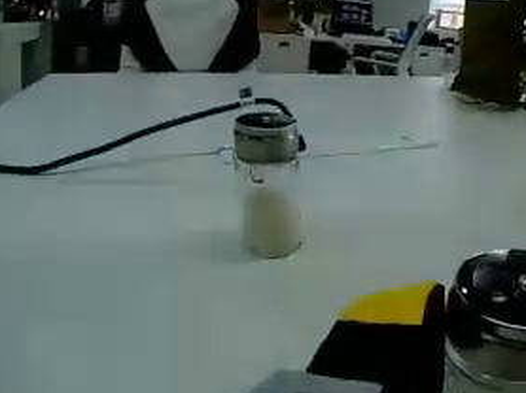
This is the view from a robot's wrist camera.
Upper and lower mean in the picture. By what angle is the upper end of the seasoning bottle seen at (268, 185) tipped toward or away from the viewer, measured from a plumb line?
1 degree away

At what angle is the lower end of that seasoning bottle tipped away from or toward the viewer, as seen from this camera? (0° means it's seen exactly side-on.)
23 degrees away

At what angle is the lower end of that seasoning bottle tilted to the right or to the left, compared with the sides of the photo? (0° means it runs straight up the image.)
4 degrees right

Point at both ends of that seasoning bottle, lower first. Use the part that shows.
(276, 257) and (265, 112)

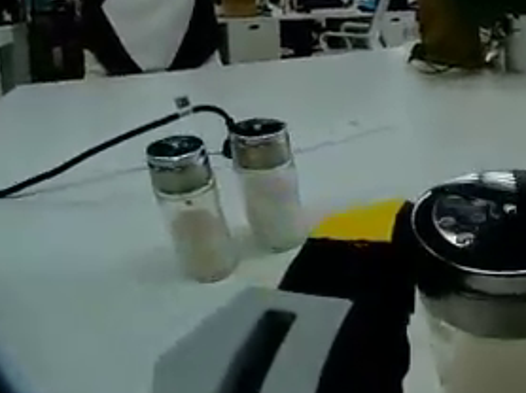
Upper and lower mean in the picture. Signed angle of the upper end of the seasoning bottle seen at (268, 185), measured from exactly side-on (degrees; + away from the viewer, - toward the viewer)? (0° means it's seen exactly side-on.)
-25

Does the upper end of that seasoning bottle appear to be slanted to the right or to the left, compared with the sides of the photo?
Left

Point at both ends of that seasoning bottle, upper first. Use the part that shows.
(258, 120) and (283, 249)

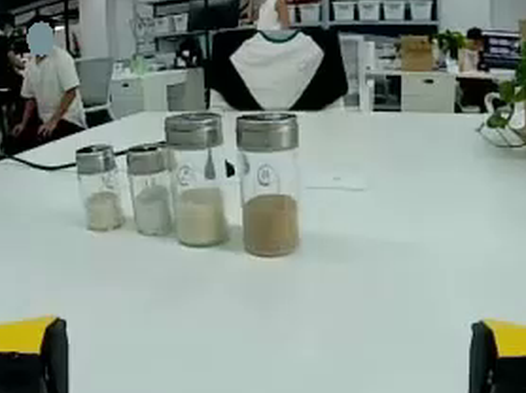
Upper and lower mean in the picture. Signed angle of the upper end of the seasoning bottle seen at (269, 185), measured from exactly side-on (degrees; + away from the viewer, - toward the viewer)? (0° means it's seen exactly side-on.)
-20

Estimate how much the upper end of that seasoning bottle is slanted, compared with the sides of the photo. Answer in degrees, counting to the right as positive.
-3

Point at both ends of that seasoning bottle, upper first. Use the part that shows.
(265, 113) and (273, 256)

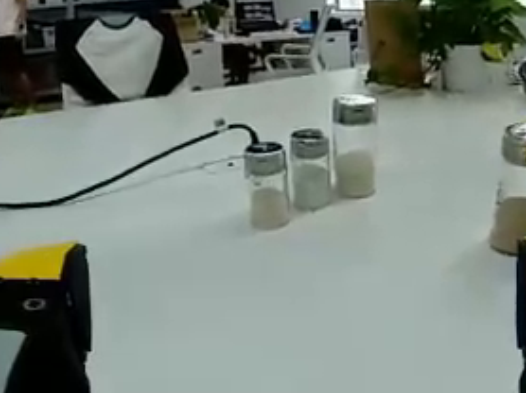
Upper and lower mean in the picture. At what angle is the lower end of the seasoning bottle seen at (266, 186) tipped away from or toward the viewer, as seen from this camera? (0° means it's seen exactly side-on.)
24 degrees away

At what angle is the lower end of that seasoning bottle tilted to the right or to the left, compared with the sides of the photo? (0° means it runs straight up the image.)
6 degrees right

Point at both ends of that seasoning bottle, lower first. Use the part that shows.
(271, 228) and (262, 143)

